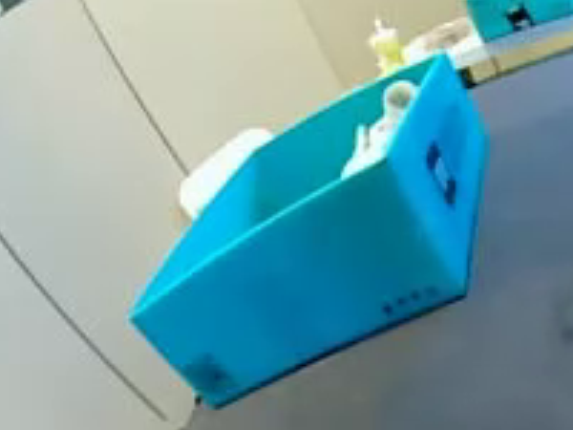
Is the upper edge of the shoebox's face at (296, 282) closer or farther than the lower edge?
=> Closer.
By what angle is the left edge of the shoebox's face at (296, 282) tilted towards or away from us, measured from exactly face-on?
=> 16 degrees away.
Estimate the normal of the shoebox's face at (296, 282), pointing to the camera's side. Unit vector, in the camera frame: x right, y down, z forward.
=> (-0.26, 0.48, -0.83)
